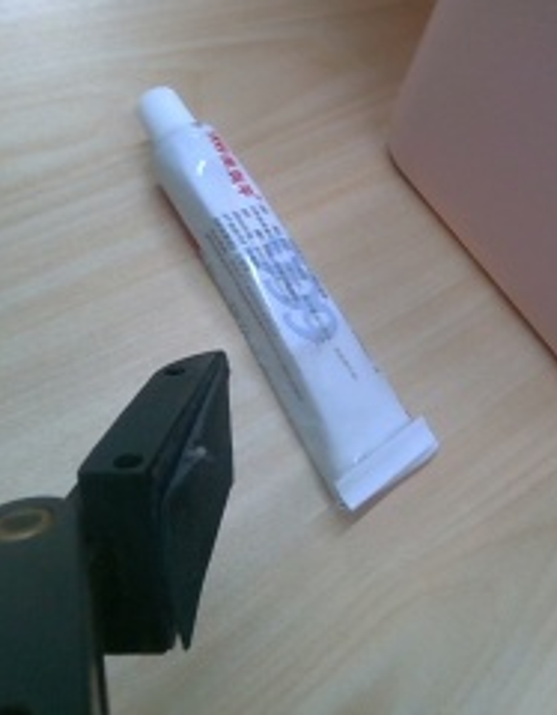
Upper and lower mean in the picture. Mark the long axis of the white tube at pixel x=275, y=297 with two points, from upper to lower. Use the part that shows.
x=152, y=89 and x=389, y=489
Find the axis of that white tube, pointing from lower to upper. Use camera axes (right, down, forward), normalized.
x=-0.49, y=-0.85, z=0.19
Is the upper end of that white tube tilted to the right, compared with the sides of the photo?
No.
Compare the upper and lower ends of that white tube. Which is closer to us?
Lower.
